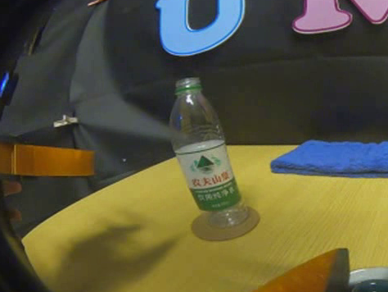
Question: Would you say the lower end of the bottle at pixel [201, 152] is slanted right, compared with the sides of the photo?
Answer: yes

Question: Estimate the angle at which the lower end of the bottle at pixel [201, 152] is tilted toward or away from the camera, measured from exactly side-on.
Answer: 12° away

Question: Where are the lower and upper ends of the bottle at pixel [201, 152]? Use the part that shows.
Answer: [231, 226] and [187, 77]

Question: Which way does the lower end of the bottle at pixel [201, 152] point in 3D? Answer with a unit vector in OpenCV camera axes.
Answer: x=0.30, y=0.94, z=0.14

